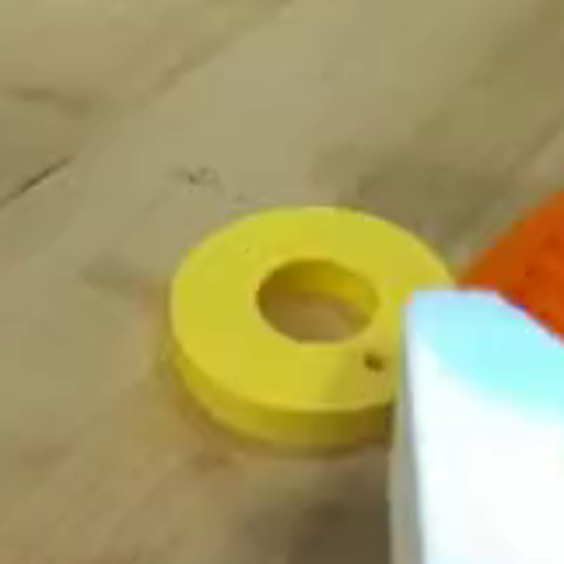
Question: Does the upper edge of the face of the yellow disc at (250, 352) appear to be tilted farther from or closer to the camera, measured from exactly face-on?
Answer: Farther from the camera.

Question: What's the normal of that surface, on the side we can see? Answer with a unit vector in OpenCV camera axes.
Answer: x=0.01, y=-0.73, z=-0.69

